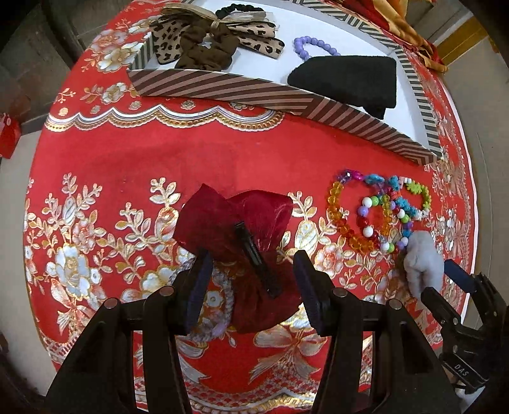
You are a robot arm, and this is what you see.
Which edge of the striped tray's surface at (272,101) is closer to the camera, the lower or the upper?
the upper edge
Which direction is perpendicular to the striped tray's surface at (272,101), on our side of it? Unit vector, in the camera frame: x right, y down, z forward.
(-0.14, 0.99, -0.07)
